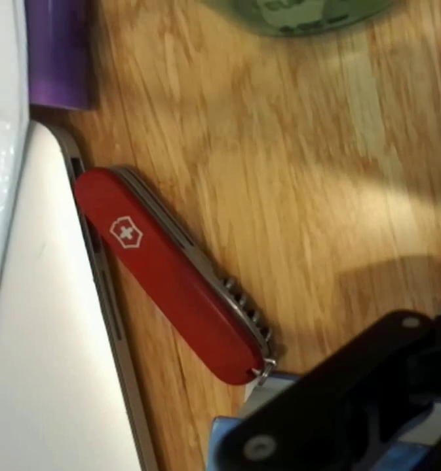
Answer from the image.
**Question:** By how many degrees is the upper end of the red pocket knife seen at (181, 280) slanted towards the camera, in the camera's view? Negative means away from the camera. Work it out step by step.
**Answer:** Ends: upper (86, 171); lower (266, 377)
Axis, lower to upper (right, down, forward): x=-0.61, y=-0.79, z=0.11
Result: -5

